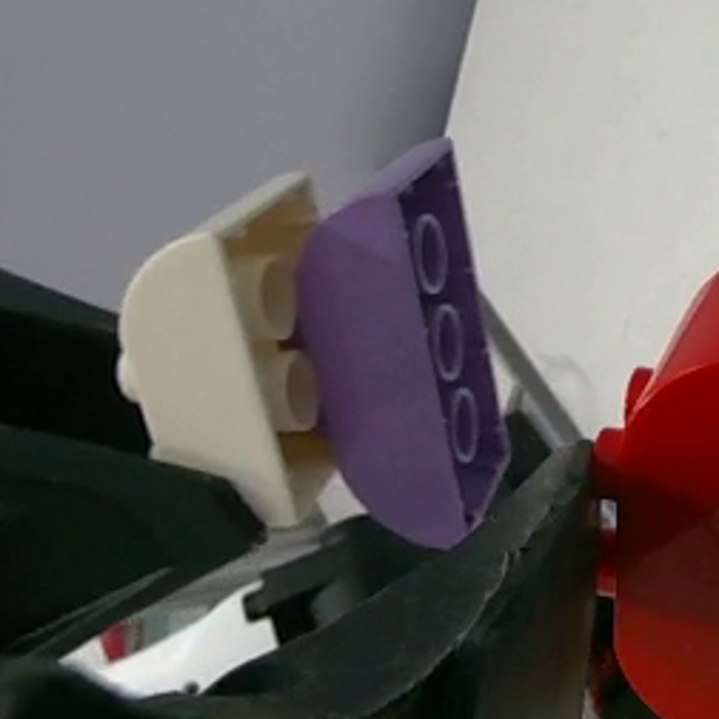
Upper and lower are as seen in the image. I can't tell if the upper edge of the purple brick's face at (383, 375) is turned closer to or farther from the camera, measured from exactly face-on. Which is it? closer to the camera
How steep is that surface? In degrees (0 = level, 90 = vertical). 54°
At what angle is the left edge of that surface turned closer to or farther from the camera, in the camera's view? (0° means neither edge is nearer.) farther from the camera by 17°
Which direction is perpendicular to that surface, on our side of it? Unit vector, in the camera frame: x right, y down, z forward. (-0.27, 0.44, -0.85)
